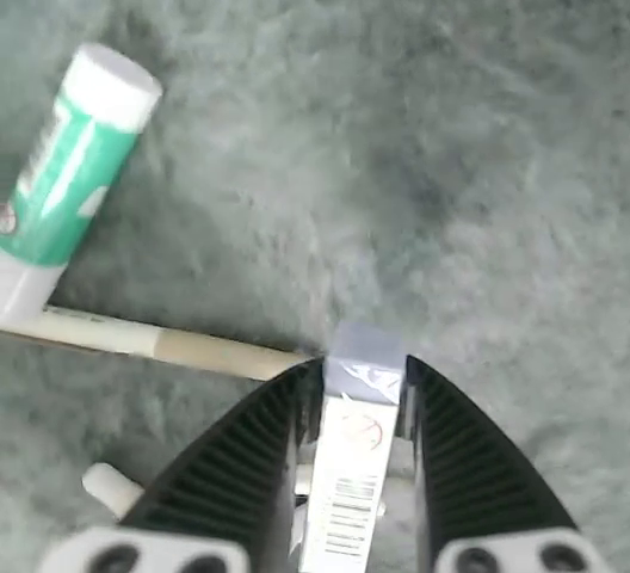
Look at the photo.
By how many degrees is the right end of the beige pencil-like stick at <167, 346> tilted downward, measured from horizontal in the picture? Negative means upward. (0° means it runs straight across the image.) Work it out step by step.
Ends: right <304, 371>; left <3, 315>
Result: 11

